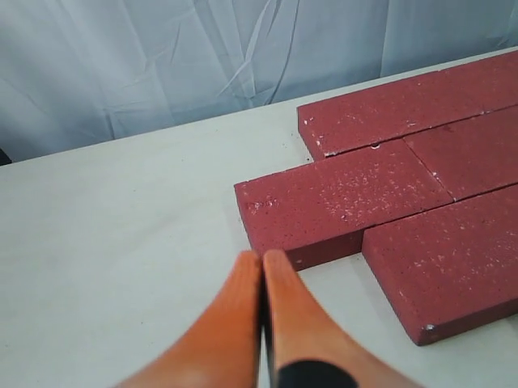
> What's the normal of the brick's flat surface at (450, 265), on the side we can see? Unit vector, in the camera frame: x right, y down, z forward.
(-0.11, -0.65, -0.75)
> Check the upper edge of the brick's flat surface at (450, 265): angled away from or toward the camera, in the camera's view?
Away
